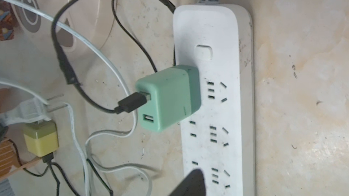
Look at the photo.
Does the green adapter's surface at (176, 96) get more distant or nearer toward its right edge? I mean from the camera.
More distant
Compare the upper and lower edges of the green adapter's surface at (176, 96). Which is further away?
Lower
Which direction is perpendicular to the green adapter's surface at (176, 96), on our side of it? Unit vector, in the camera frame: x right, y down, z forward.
[0.61, 0.24, -0.75]
